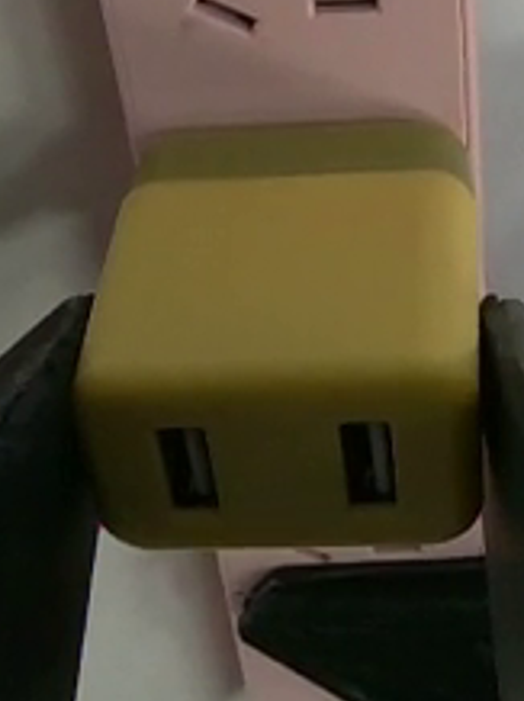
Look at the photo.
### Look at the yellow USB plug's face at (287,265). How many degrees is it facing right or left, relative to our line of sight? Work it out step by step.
Normal (right, down, forward): x=-0.10, y=-0.67, z=-0.74
Result: 7 degrees left

